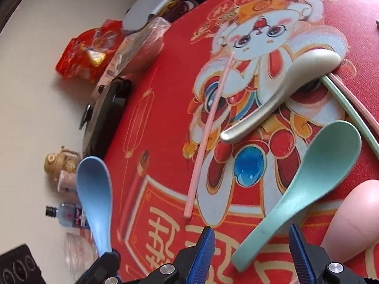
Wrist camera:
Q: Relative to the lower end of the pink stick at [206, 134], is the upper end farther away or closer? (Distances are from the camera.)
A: farther away
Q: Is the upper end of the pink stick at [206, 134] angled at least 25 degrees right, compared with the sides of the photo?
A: no
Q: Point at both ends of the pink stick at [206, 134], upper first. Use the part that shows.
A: [232, 52] and [186, 218]
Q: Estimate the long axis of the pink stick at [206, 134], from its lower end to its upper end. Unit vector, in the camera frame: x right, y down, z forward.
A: (0.25, -0.93, 0.27)
